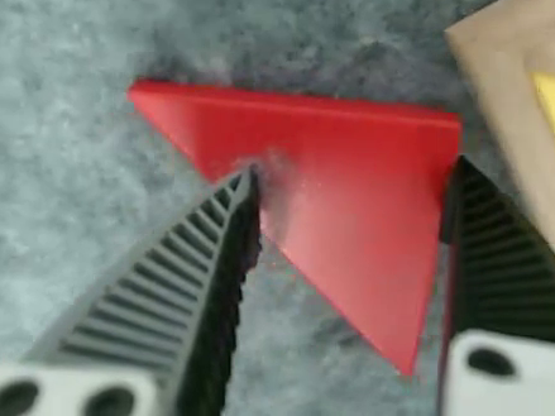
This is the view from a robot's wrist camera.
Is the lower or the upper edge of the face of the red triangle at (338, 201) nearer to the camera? the upper edge
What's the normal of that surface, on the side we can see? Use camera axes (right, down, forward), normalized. x=-0.06, y=0.51, z=-0.86
